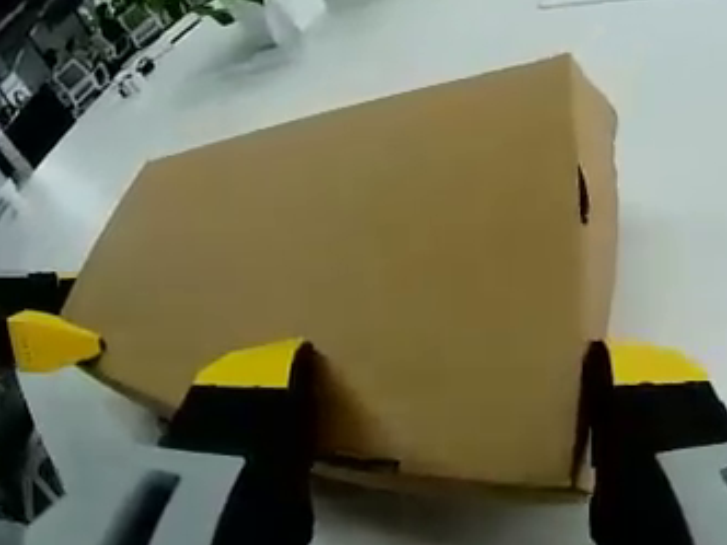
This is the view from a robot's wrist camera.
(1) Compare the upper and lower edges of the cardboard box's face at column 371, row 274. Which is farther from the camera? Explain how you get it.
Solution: Normal (right, down, forward): [-0.49, -0.51, -0.70]
Result: the upper edge
